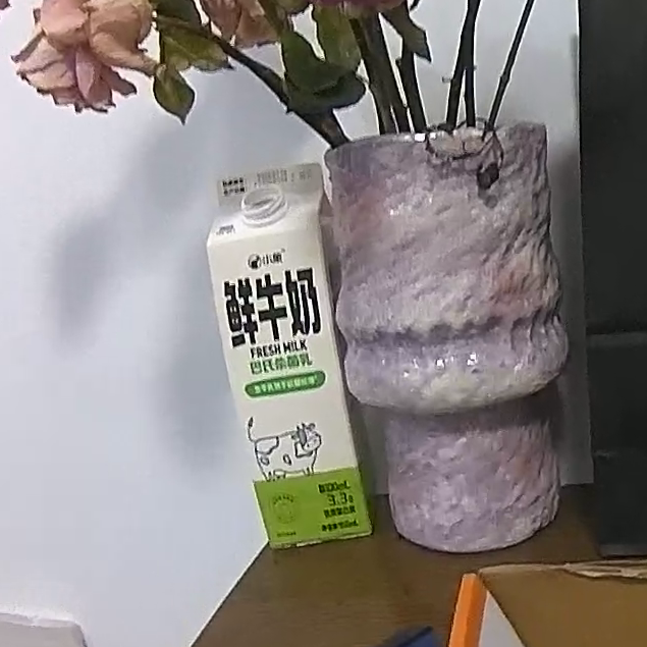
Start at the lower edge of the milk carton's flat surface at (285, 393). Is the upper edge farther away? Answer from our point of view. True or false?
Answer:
False.
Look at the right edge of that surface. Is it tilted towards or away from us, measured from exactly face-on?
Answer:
Towards.
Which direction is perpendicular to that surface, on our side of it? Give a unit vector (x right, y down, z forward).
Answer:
(-0.15, 0.19, -0.97)
